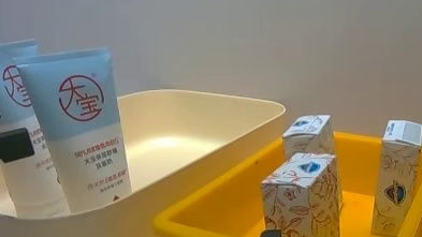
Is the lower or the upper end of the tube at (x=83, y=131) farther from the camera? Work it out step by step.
Ends: lower (x=103, y=206); upper (x=61, y=52)
Axis, upper to lower (right, down, forward): [0.10, 0.93, 0.35]
Result: The lower end.

